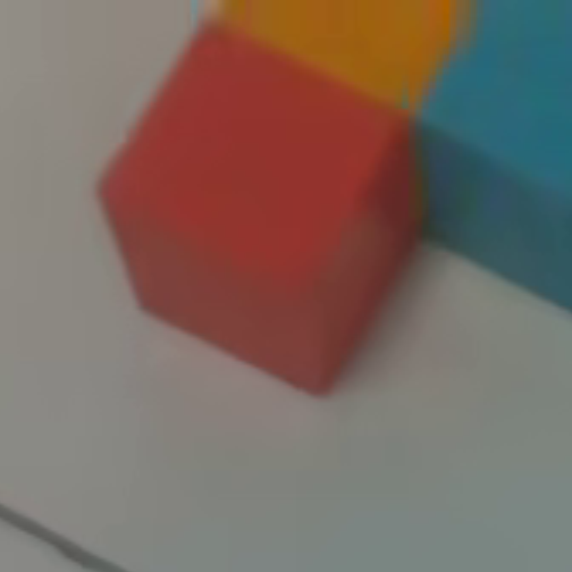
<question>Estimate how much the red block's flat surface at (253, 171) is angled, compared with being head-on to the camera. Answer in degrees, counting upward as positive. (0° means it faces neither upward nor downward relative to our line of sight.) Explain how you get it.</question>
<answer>Normal (right, down, forward): (-0.09, -0.43, -0.90)
Result: 28</answer>
